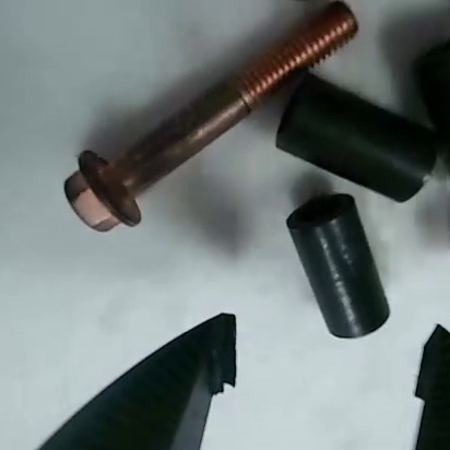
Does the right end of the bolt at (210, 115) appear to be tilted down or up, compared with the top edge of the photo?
up
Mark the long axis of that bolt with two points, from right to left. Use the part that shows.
(350, 9) and (77, 214)
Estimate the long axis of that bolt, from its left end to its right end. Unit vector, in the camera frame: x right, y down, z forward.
x=0.81, y=-0.58, z=-0.11
